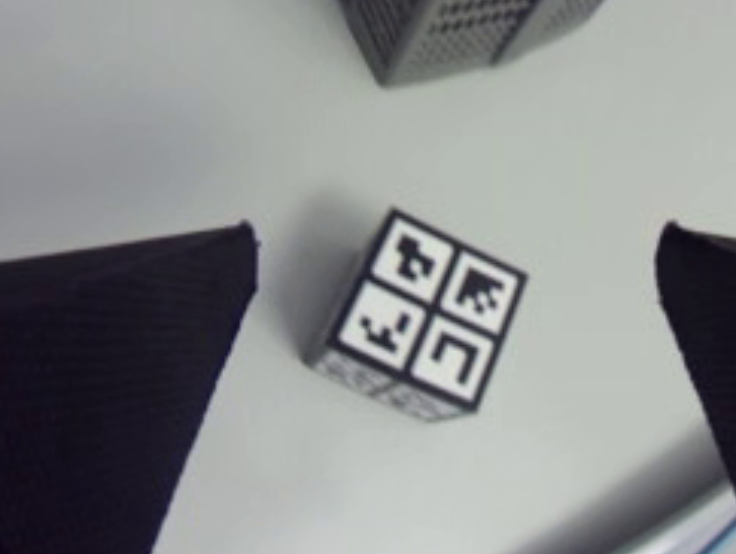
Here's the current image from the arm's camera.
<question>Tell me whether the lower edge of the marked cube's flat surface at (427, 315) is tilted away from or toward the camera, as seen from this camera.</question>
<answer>toward</answer>
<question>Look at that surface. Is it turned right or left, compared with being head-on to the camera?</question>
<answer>right</answer>
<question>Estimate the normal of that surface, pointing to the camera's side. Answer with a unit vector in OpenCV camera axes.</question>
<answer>[0.20, -0.25, -0.95]</answer>
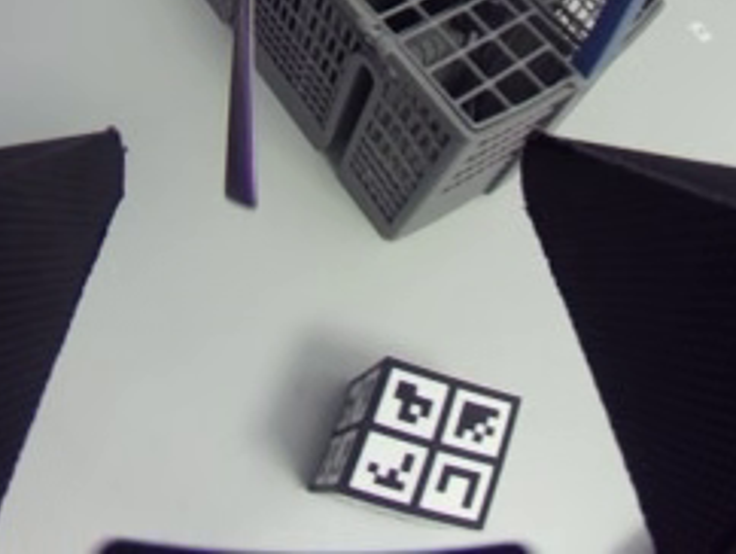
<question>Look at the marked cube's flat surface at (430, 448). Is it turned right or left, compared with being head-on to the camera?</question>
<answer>right</answer>
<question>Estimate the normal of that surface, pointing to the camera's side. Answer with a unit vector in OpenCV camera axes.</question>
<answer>[0.23, -0.31, -0.92]</answer>
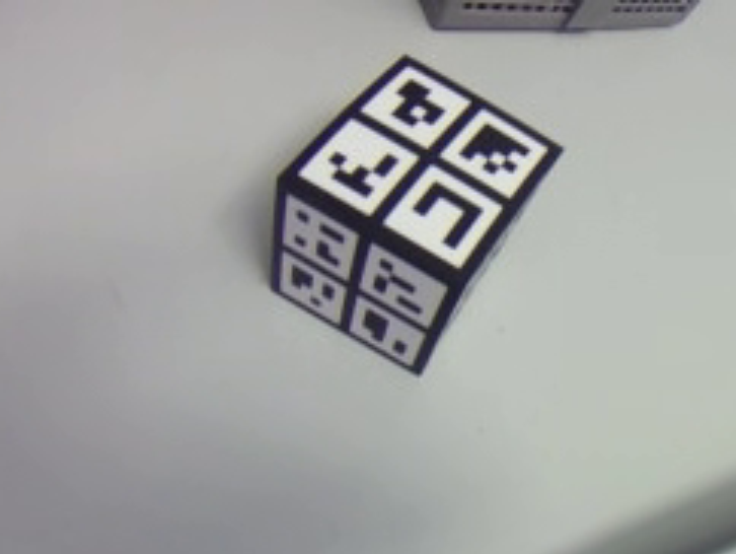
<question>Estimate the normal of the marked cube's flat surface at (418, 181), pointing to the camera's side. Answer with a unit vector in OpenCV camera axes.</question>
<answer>[0.12, -0.49, -0.86]</answer>
